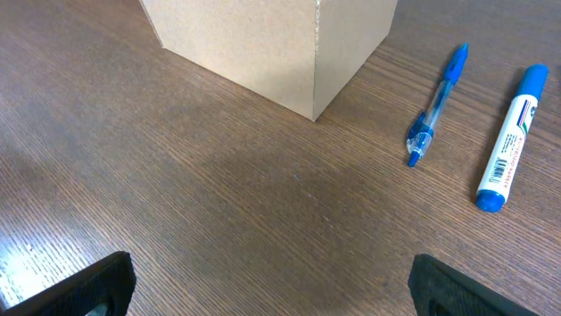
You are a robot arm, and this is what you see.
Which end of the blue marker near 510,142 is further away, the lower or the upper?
The upper end

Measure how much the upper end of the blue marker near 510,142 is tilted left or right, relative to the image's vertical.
20 deg right

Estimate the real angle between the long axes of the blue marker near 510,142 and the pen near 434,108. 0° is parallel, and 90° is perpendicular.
2 deg

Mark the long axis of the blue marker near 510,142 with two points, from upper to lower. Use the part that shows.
539,64 and 485,211

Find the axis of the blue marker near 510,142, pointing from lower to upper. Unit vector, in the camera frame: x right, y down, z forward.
[0.57, -0.72, 0.40]

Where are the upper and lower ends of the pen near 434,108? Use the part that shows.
467,43 and 406,165

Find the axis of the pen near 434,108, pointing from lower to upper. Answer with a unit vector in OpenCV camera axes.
[0.55, -0.74, 0.39]

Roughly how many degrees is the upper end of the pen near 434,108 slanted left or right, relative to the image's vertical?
27 deg right

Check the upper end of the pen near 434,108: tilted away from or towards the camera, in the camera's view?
Away from the camera

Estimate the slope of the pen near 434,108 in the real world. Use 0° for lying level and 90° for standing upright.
1 deg

